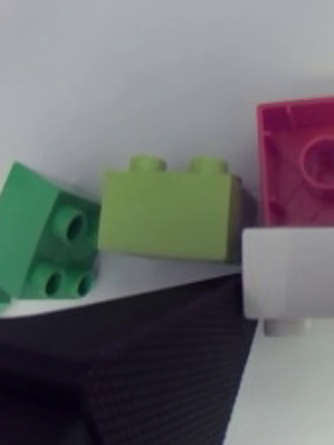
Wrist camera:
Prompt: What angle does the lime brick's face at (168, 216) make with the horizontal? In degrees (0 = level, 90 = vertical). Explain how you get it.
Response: Normal (right, down, forward): [-0.38, -0.11, -0.92]
Up: [-0.37, -0.12, -0.92]
Result: 1°

